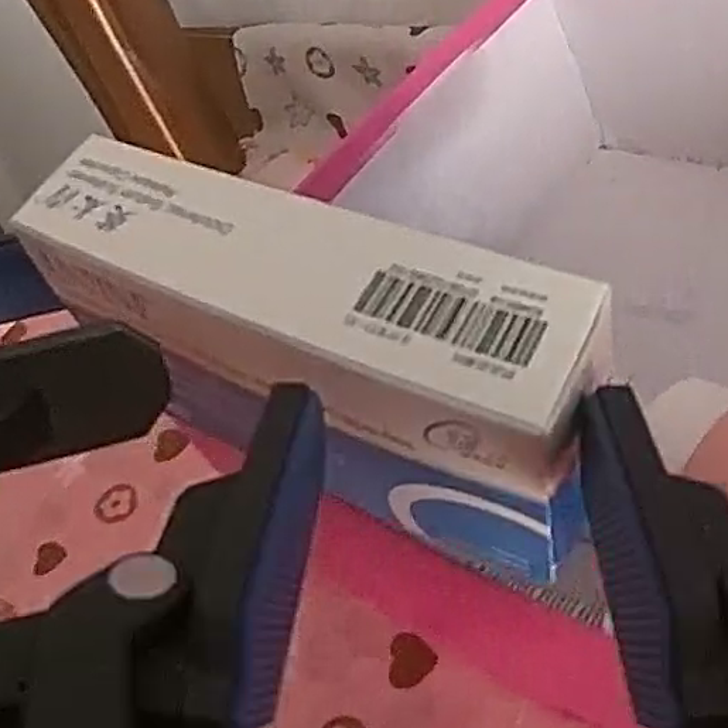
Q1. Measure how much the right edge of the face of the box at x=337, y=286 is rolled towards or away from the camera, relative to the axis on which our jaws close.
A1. Towards by 12°.

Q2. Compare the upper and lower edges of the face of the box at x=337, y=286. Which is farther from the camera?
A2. Upper.

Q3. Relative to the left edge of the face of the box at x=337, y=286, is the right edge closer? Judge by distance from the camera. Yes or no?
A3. Yes.

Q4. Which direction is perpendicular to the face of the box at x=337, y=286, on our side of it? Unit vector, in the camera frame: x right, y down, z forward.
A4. (-0.28, -0.47, -0.84)

